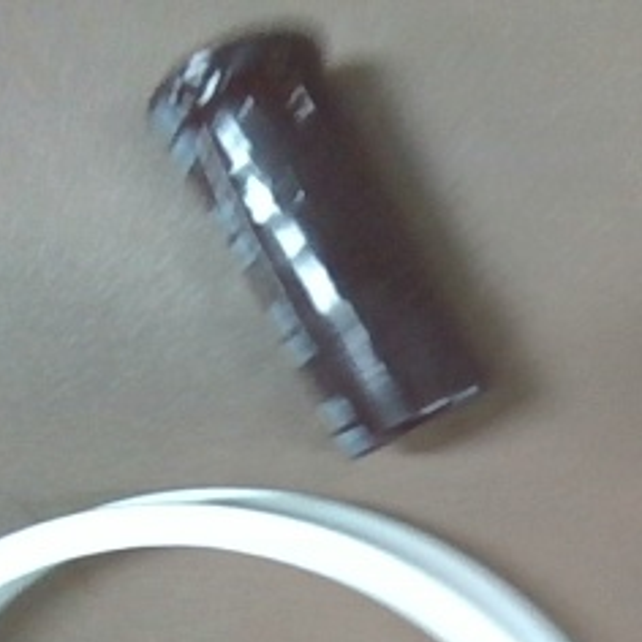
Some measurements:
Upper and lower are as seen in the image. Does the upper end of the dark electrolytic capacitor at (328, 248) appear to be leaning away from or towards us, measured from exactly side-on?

Away

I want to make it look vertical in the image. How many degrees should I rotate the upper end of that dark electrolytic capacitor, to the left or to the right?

Turn it right by 28°

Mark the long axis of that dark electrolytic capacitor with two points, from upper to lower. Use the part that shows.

(217, 43) and (422, 424)

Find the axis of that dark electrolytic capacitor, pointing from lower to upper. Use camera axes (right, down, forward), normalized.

[-0.45, -0.87, 0.17]

